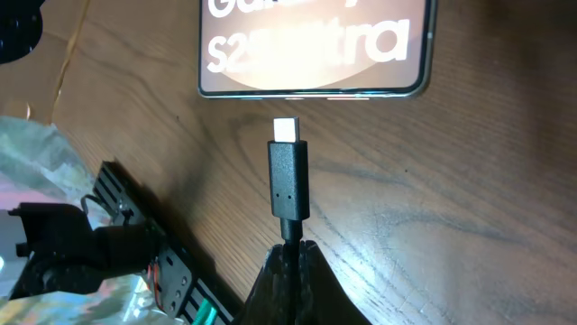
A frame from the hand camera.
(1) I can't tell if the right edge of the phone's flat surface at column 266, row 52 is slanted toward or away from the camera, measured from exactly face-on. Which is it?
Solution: toward the camera
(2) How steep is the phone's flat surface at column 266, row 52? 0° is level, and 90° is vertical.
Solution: 13°
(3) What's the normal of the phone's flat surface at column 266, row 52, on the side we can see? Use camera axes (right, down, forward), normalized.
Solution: x=-0.45, y=0.08, z=-0.89
